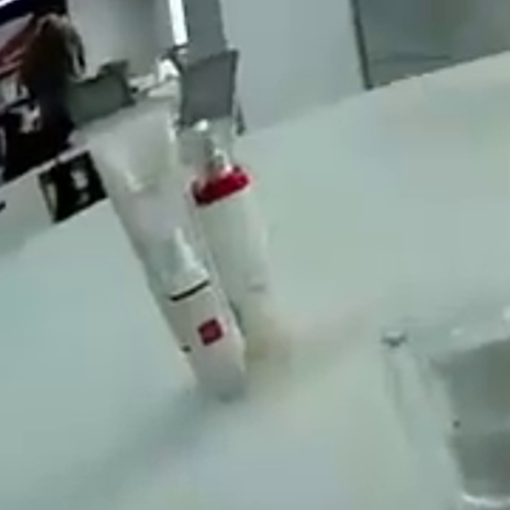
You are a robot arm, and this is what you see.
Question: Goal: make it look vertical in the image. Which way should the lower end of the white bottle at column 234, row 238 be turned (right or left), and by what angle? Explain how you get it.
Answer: Ends: lower column 269, row 351; upper column 208, row 124
Result: Turn it 15 degrees left.

